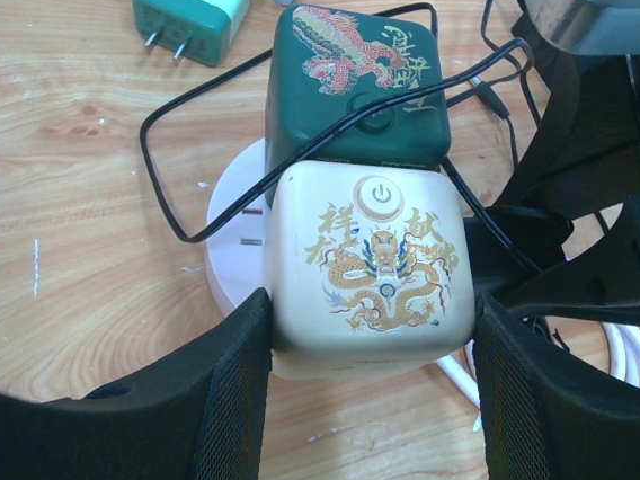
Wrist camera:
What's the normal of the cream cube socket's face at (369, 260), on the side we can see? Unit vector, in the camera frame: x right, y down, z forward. (0.18, -0.34, -0.92)
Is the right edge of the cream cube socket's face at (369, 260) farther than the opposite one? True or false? True
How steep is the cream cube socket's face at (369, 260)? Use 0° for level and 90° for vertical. 2 deg
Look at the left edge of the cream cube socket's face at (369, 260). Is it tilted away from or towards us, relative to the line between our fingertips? Towards us
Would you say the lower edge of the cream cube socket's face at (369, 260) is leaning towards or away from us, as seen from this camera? Towards us
